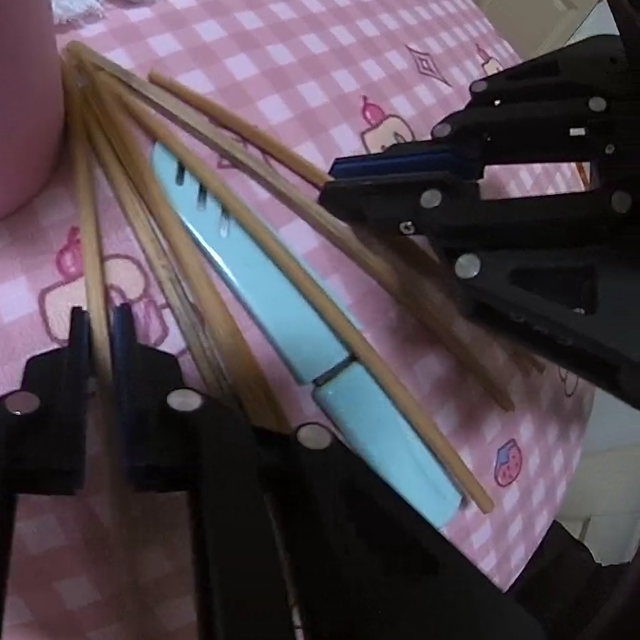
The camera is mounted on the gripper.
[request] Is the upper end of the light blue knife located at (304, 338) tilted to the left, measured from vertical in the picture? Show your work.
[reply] Ends: upper (146, 153); lower (440, 528)
Result: Yes.
